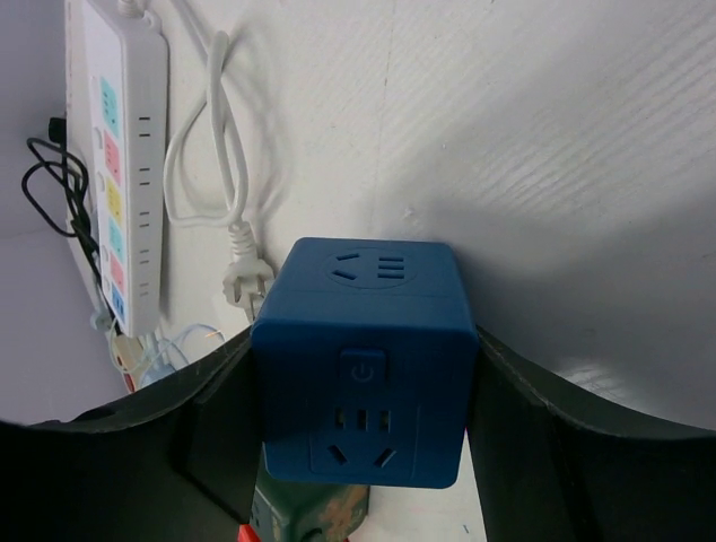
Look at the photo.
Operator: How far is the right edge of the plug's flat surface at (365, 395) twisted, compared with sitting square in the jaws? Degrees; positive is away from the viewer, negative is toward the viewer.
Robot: -4
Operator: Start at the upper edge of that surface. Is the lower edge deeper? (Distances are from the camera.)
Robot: yes
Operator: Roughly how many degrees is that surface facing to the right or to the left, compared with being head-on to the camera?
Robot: left by 5°
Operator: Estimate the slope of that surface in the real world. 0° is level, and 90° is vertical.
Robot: 43°
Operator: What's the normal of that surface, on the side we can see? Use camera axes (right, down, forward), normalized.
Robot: (-0.09, 0.37, -0.93)
